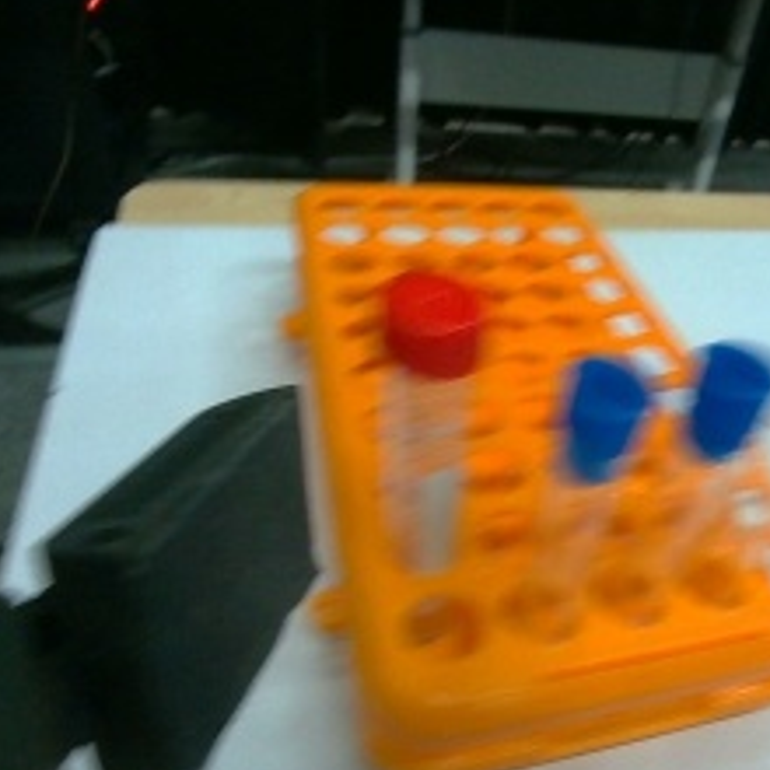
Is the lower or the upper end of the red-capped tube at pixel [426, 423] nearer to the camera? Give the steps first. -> Ends: upper [434, 276]; lower [419, 572]
Axis, lower to upper (right, down, forward): [0.00, -0.74, -0.68]
Result: The upper end.
